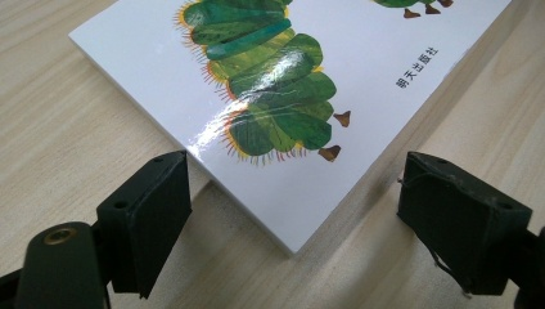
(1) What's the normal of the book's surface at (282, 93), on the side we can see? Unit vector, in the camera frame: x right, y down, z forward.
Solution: (0.02, -0.37, -0.93)
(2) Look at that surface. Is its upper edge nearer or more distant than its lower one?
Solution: more distant
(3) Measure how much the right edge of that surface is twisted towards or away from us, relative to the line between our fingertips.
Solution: away by 1 deg
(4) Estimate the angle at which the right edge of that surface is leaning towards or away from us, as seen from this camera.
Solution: away by 3 deg
